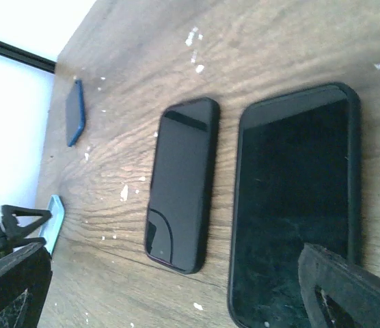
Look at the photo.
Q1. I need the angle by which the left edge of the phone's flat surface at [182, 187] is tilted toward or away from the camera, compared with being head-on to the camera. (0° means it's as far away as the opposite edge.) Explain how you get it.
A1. Normal (right, down, forward): [-0.72, -0.17, -0.67]
Result: 48° away from the camera.

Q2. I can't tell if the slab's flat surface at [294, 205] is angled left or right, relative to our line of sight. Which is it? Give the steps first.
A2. Normal (right, down, forward): [-0.72, -0.17, -0.67]
Result: Left.

